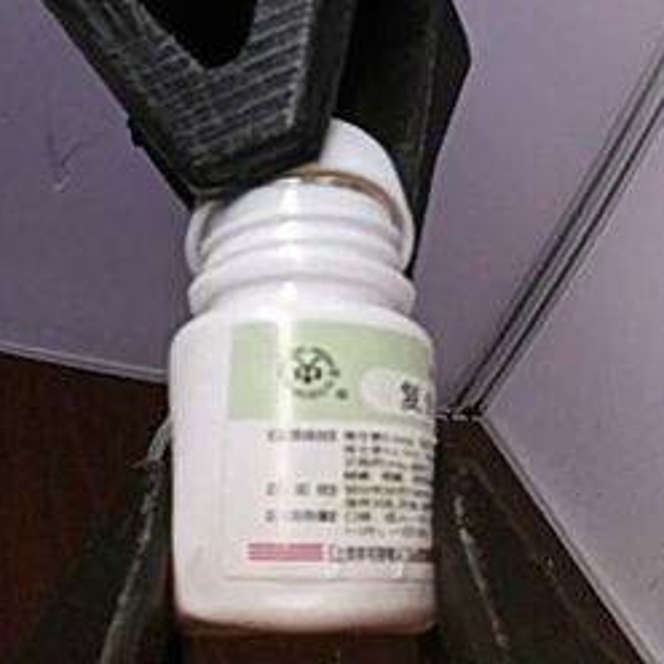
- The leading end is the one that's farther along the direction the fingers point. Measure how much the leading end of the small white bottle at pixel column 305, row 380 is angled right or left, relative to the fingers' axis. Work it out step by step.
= Ends: upper column 301, row 122; lower column 309, row 637
Axis, lower to upper (right, down, forward): x=-0.03, y=-0.92, z=0.39
Fingers: x=-0.04, y=-0.69, z=0.72
Result: 0 degrees
